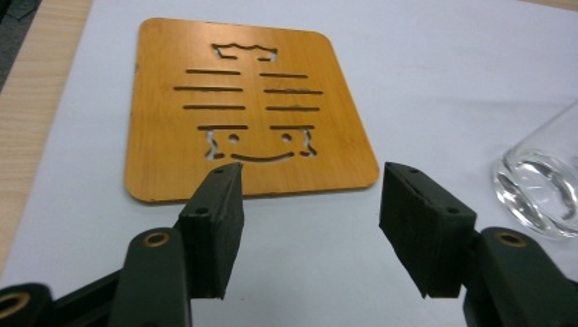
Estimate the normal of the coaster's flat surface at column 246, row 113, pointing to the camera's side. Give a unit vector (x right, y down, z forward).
(0.22, -0.52, -0.83)
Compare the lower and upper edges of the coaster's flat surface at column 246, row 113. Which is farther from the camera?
upper
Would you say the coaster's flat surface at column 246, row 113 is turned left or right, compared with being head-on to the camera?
right
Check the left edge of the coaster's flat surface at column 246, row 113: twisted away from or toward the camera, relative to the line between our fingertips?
toward
